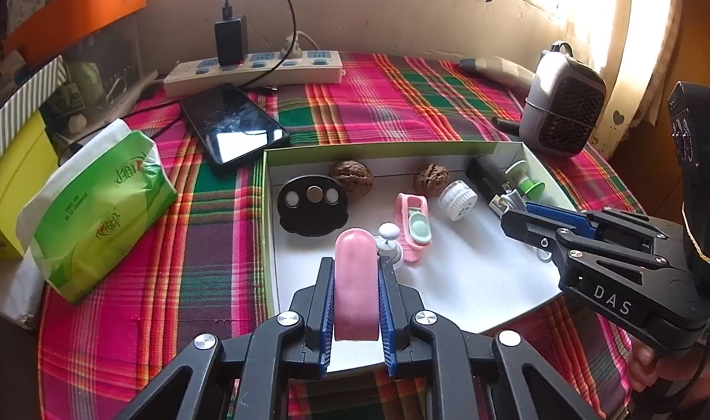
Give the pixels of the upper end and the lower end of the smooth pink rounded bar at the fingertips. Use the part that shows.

(354, 228) and (358, 341)

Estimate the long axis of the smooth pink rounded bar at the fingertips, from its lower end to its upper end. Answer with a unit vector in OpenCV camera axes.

x=-0.03, y=-0.88, z=0.48

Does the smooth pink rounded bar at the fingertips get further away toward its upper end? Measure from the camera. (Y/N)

Y

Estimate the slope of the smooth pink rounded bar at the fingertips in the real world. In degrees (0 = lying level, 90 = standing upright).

11°

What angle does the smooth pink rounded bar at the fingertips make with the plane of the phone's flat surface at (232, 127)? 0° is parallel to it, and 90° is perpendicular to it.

10°

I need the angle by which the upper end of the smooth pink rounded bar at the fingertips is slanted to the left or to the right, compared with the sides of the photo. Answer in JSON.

{"direction": "left", "degrees": 2}

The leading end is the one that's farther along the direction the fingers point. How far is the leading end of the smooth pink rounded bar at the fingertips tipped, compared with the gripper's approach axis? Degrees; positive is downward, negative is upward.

-43

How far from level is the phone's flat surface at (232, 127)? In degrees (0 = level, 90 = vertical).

1°

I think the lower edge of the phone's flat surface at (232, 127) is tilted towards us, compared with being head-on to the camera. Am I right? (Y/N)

Y

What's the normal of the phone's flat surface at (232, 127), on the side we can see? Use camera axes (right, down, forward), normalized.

x=0.11, y=-0.62, z=-0.77

